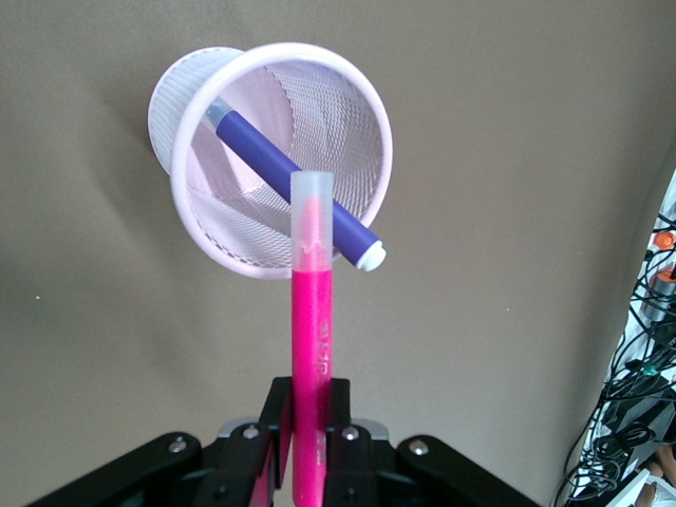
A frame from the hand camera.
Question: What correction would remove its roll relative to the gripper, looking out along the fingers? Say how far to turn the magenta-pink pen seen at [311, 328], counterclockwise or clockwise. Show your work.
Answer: Ends: upper [313, 172]; lower [308, 506]
Axis, lower to upper (right, down, forward): [0.02, -1.00, -0.09]
Fingers: [0.00, -0.11, 0.99]
Result: turn it 2 degrees CCW

